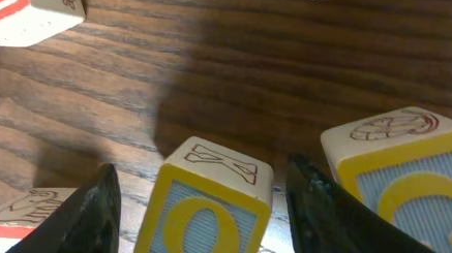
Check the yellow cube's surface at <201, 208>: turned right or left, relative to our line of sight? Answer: left
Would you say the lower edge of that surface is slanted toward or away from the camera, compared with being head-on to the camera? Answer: away from the camera
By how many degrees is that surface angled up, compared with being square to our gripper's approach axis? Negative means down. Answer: 24
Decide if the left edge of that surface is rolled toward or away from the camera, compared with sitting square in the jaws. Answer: away from the camera
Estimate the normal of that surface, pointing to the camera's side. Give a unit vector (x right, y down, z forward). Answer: x=-0.13, y=0.18, z=-0.97
